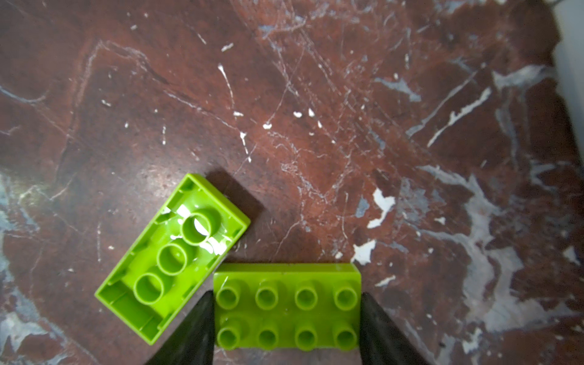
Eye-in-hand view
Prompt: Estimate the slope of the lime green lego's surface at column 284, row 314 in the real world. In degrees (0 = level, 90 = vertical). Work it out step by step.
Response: Normal (right, down, forward): x=-0.01, y=-0.03, z=-1.00
Up: x=0.01, y=0.05, z=-1.00
Result: 5 degrees.

